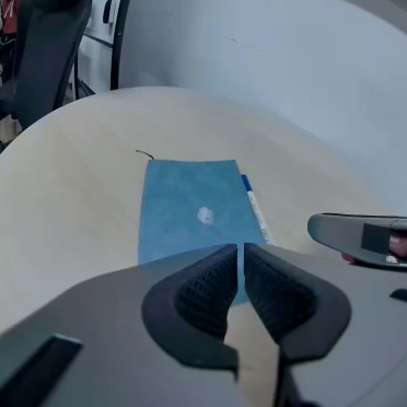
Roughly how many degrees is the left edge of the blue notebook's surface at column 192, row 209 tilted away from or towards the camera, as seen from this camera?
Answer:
Towards by 6°.
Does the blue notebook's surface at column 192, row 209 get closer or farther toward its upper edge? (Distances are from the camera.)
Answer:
Farther.
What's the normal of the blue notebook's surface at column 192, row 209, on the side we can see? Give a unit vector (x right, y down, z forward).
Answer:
[0.14, -0.57, -0.81]
